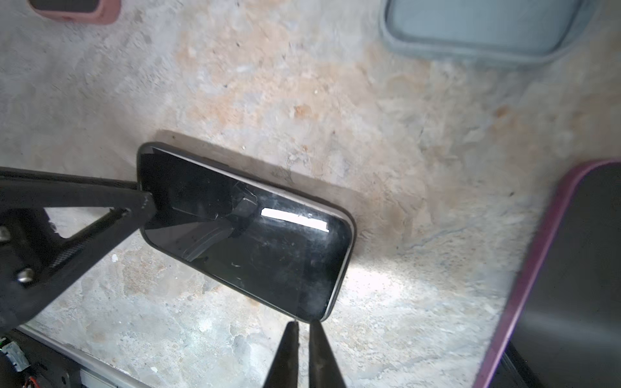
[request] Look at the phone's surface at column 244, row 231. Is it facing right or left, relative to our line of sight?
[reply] left
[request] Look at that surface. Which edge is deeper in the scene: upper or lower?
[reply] the lower edge
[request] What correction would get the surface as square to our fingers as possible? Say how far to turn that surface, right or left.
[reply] turn it right by 19 degrees
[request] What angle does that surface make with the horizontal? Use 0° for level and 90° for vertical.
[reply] 2 degrees
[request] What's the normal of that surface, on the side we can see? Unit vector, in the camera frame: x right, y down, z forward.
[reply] x=-0.26, y=0.19, z=-0.95
